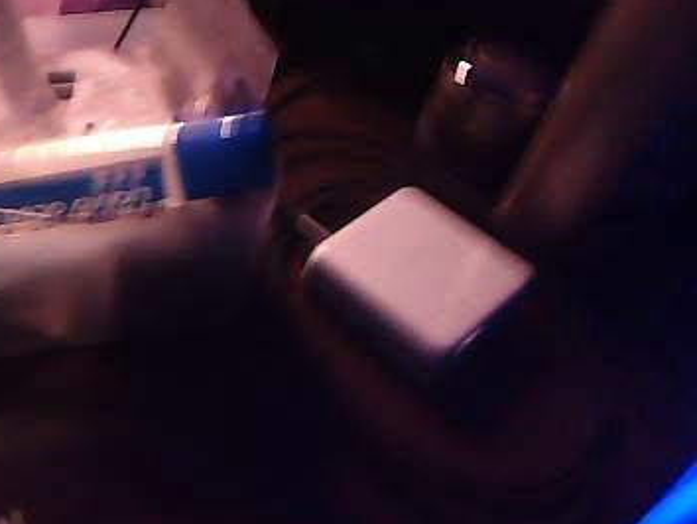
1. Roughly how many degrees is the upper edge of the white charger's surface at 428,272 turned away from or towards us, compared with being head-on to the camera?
away by 42°
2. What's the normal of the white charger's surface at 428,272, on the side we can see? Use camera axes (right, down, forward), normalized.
x=0.24, y=-0.64, z=-0.73
